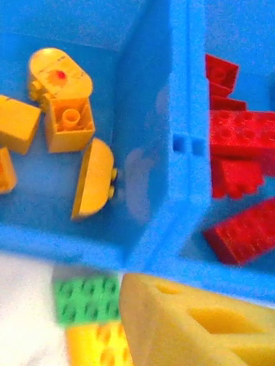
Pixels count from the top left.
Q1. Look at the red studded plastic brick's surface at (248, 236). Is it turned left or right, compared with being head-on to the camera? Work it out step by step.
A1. Normal (right, down, forward): (0.30, -0.32, -0.90)
Result: Right

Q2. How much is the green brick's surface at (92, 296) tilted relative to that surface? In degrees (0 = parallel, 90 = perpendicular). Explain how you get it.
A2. Normal (right, down, forward): (0.41, -0.26, -0.87)
Other normal: (0.30, -0.32, -0.90)
Result: 8 degrees

